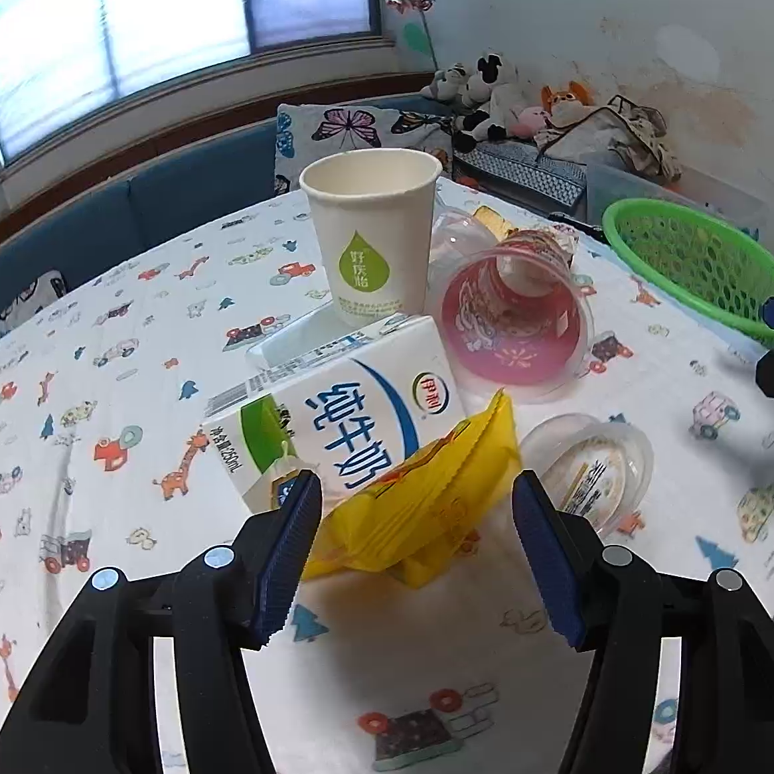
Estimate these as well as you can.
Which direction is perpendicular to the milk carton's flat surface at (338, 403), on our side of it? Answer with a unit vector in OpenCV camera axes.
x=0.38, y=0.22, z=-0.90
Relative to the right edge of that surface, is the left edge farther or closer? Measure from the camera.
Closer.
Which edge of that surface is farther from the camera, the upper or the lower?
The lower edge.
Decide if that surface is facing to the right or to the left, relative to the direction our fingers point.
To the right.
